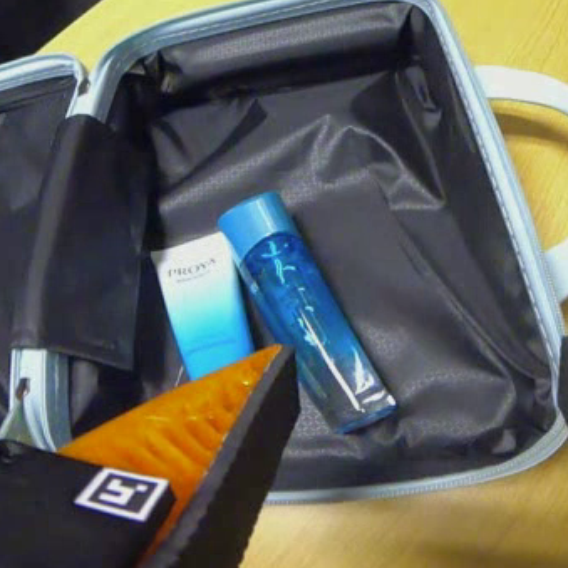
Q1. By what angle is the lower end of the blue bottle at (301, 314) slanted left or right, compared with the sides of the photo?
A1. 29 degrees right

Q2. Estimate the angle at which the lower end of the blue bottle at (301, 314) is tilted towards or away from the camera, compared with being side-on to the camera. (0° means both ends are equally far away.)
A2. 13 degrees towards the camera

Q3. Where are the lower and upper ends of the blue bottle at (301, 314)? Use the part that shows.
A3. (367, 424) and (243, 201)

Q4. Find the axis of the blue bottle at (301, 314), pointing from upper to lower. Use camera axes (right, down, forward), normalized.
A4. [0.40, 0.88, -0.28]

